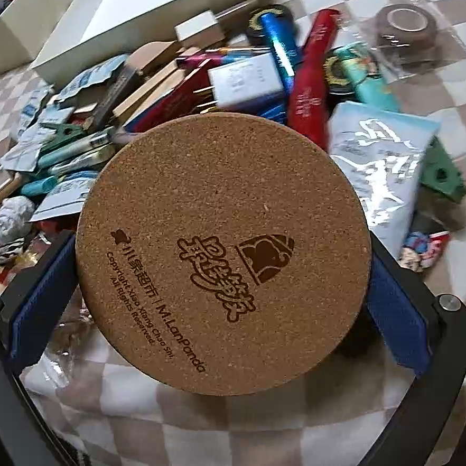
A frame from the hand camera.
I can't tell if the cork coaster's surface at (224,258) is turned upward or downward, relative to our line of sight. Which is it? downward
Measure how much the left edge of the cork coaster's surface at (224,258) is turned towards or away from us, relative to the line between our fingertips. away from us by 7 degrees
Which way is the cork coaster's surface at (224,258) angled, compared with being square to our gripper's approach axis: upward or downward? upward
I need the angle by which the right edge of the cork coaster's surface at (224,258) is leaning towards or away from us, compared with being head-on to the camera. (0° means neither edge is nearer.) towards us by 6 degrees
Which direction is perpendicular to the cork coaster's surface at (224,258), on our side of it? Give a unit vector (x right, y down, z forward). x=-0.08, y=0.15, z=-0.99
